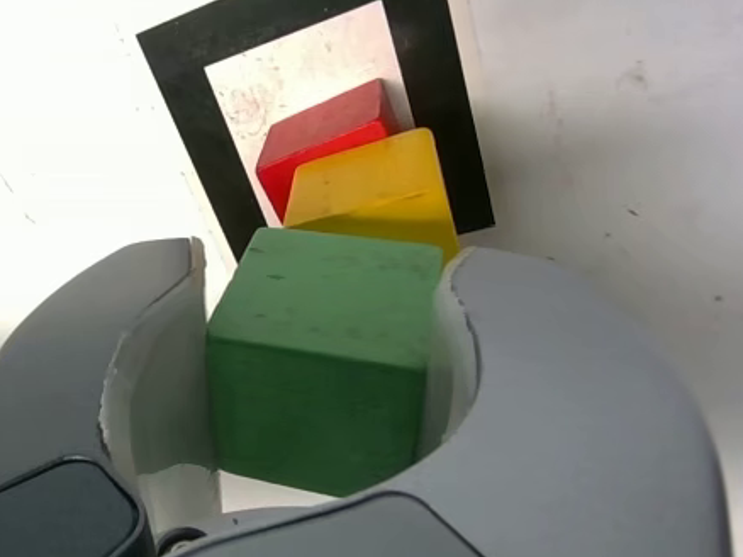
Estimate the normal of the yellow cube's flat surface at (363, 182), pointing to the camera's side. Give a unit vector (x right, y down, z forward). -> [-0.25, -0.77, -0.59]
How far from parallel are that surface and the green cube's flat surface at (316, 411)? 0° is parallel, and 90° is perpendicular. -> 79°.
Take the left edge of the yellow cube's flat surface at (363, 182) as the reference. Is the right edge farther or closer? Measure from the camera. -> Closer.
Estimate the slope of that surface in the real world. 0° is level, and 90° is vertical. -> 85°.
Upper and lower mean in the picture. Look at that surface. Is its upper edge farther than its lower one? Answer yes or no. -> Yes.
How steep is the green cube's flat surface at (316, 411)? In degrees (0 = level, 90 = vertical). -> 8°.
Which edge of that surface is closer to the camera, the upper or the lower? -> Upper.
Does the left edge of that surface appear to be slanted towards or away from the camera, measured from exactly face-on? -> Away.
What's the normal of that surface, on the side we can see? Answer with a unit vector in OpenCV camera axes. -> [-0.11, 0.46, -0.88]
